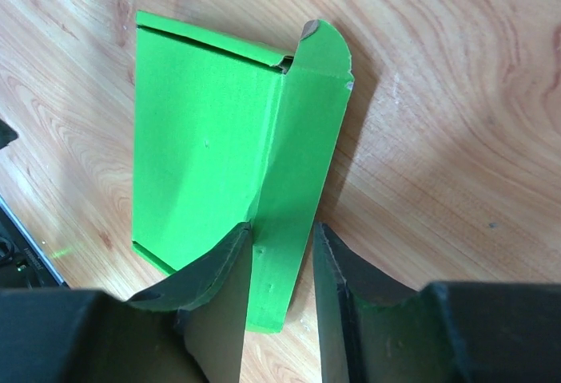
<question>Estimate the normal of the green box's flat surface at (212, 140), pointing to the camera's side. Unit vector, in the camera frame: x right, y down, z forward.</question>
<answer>x=-0.53, y=0.30, z=-0.80</answer>
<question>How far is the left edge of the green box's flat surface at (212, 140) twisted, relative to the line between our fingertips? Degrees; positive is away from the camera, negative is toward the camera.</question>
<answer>31</answer>
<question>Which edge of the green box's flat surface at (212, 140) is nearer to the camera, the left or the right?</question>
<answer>The right edge</answer>
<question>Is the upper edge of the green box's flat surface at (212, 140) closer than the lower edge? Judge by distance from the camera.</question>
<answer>Yep</answer>
